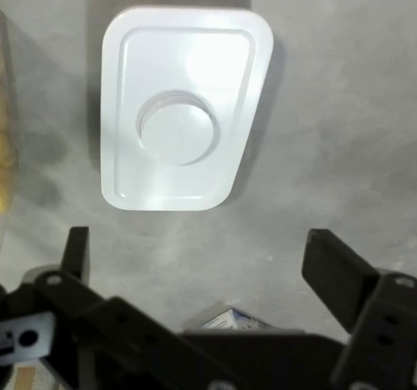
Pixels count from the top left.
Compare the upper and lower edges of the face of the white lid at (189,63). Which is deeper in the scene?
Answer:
Lower.
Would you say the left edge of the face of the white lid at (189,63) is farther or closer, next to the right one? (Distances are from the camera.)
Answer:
Closer.
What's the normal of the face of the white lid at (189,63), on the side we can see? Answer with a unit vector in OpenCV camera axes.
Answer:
[0.16, 0.65, -0.74]
